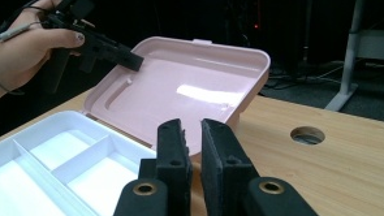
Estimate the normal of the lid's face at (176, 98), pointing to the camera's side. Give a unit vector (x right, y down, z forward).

x=-0.25, y=-0.63, z=-0.74

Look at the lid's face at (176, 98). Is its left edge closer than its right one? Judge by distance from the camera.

No

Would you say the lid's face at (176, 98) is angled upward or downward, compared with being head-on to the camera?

Up

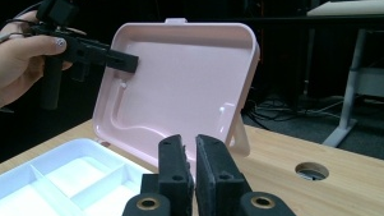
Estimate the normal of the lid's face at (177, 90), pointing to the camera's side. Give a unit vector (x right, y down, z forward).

x=-0.61, y=-0.21, z=-0.77

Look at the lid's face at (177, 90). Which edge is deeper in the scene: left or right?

Left

